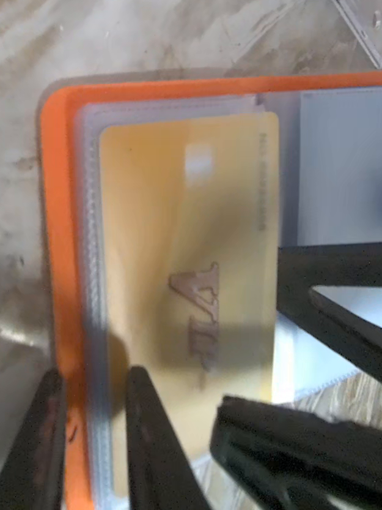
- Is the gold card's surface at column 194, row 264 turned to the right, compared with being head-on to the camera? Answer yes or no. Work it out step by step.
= Normal (right, down, forward): [0.61, 0.29, -0.74]
Result: yes
